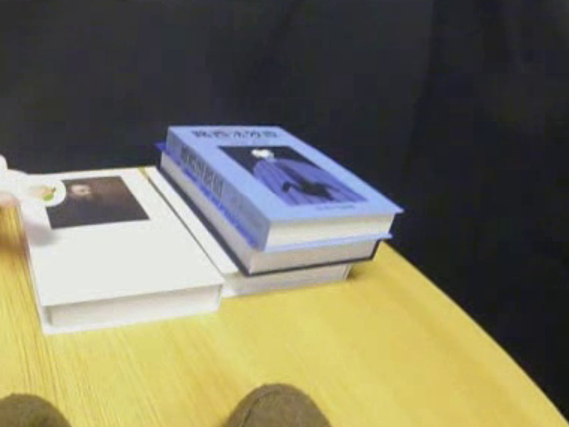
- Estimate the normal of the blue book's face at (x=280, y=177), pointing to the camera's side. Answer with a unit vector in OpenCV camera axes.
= (0.21, -0.87, -0.44)
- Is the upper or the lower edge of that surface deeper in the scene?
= The upper edge
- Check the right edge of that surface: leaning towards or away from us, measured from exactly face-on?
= Away from us
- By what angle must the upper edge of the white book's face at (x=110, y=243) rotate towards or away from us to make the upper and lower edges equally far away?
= Turn it towards us by 57°
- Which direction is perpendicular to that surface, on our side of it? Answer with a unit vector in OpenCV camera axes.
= (0.22, -0.87, -0.43)
